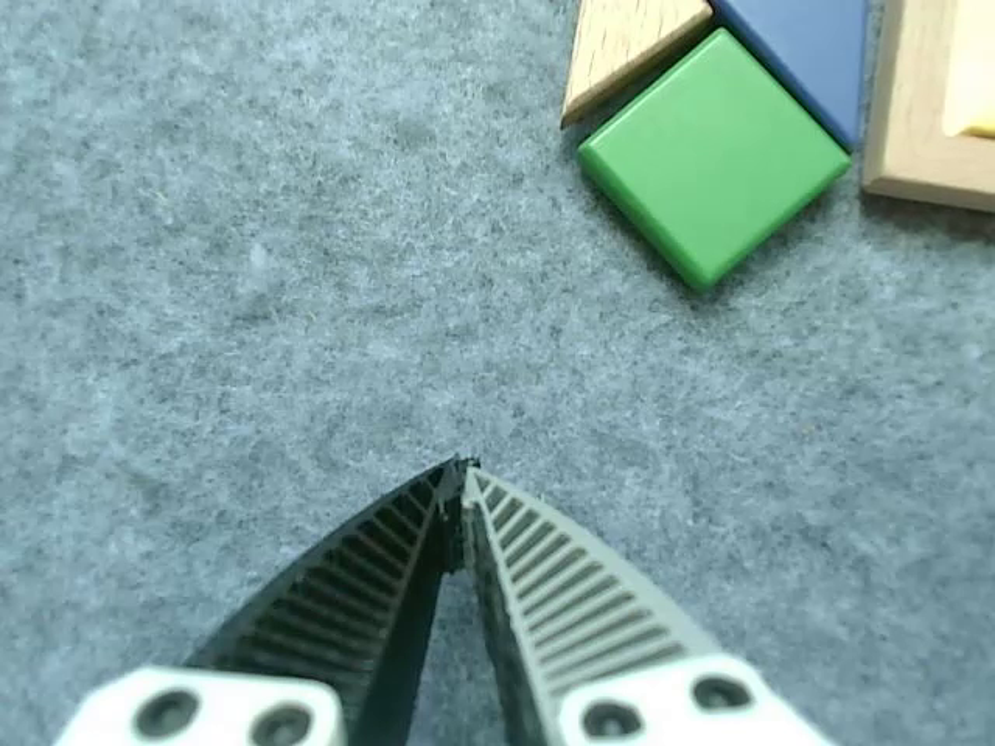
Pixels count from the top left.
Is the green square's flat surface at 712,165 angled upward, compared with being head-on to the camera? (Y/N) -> Y
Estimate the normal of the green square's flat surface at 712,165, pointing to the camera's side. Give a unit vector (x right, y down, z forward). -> (-0.05, -0.09, -0.99)
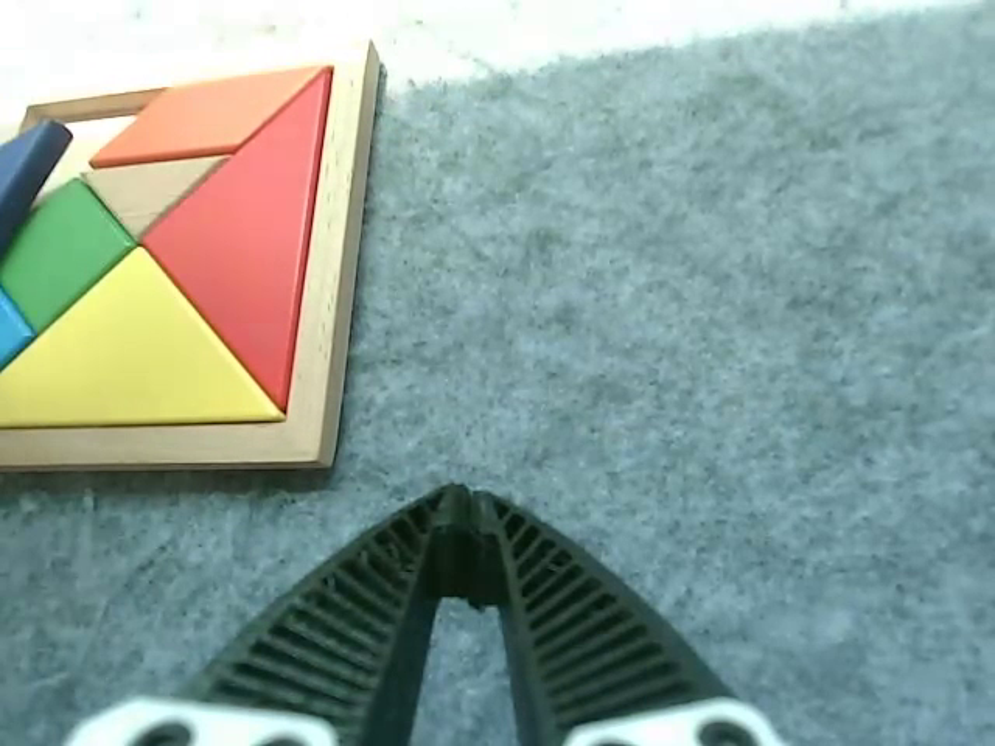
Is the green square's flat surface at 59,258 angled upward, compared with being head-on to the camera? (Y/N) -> Y
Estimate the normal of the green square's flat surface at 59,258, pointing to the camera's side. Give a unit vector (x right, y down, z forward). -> (-0.22, -0.31, -0.93)
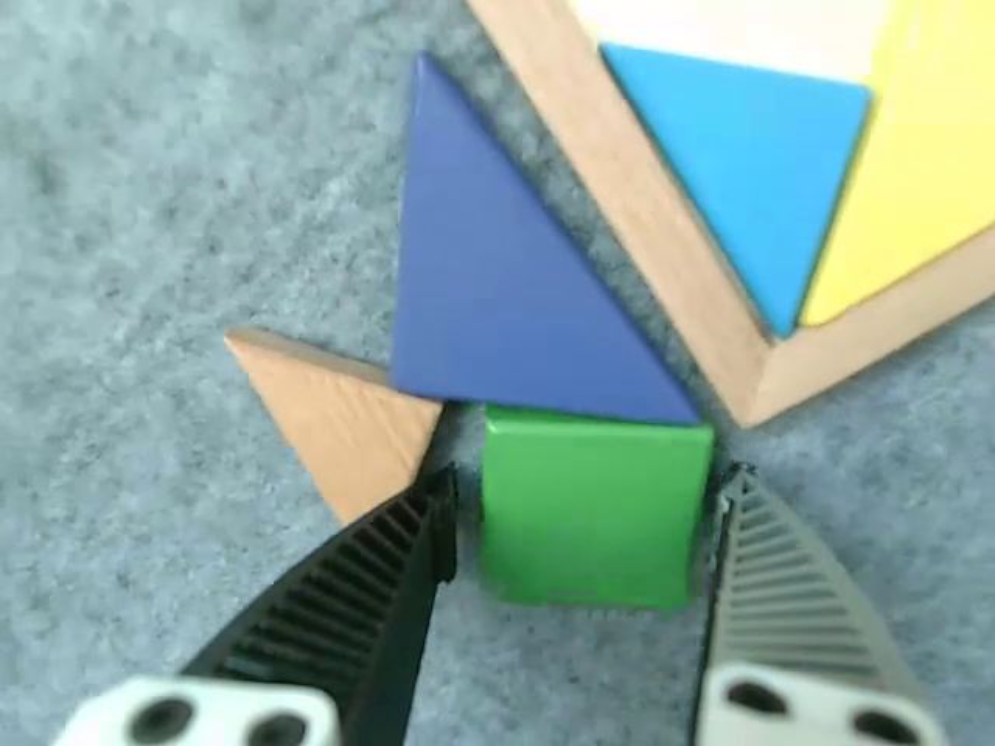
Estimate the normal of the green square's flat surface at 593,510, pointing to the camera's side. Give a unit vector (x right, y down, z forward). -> (-0.04, 0.37, -0.93)
